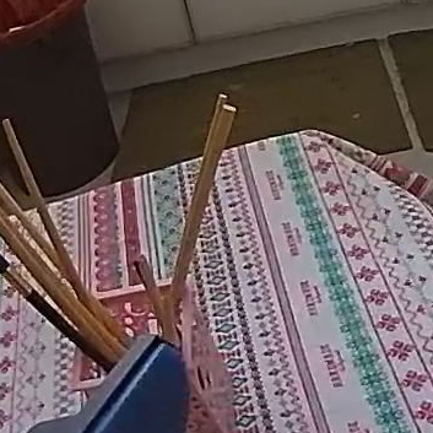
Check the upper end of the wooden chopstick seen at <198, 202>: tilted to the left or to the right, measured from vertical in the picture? Right
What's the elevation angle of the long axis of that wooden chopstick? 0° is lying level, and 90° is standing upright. 57 deg
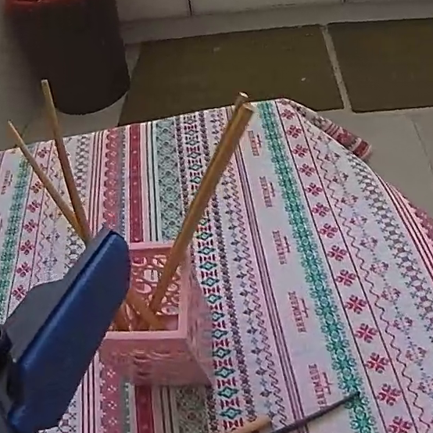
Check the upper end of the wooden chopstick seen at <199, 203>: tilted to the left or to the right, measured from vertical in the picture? Right
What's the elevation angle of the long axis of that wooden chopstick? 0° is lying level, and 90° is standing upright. 55 deg
